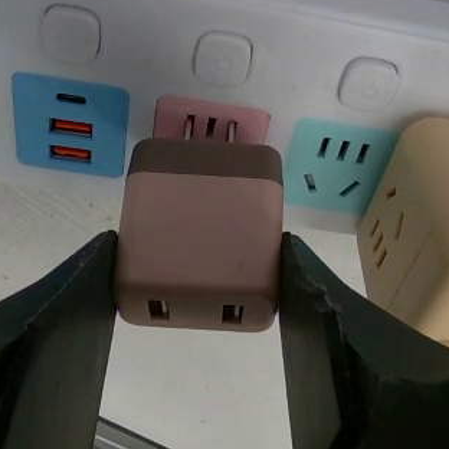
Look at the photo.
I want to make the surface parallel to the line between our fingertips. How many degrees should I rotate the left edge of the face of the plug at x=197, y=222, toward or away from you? Turn it away from me by 2 degrees.
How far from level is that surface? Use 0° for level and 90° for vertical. 72 degrees.
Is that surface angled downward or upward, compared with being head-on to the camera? Up.
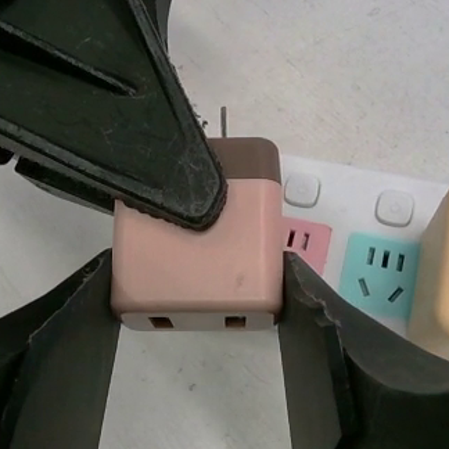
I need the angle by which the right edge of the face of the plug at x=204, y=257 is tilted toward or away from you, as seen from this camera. Toward by 10 degrees.
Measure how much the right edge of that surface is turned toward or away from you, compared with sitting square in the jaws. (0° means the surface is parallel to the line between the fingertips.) Toward by 8 degrees.
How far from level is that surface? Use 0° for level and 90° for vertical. 7 degrees.
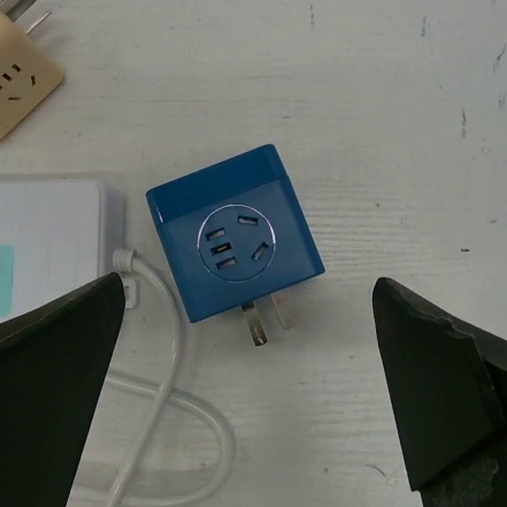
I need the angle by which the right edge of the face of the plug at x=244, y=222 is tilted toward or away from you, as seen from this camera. Toward by 4 degrees.
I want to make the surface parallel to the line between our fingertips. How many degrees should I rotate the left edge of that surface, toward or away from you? Turn it toward me by 2 degrees.
